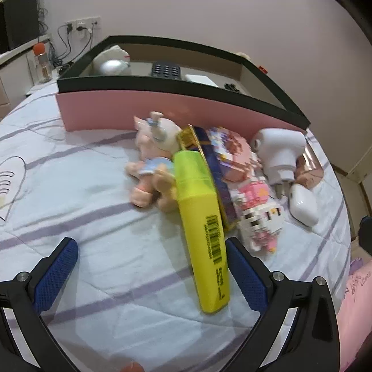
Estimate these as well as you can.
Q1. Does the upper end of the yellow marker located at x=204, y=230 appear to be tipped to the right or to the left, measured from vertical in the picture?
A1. Left.

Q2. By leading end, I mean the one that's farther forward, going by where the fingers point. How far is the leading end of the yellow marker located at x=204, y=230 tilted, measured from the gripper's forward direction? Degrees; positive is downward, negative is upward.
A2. -64

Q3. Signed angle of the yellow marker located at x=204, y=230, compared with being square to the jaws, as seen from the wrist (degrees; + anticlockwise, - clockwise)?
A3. 12

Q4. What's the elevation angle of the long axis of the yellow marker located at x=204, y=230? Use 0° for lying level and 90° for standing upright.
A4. 20°.

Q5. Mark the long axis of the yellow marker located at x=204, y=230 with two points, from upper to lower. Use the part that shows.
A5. x=186, y=149 and x=214, y=311

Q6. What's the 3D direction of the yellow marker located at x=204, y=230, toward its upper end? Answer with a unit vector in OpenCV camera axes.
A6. (-0.21, -0.97, 0.15)

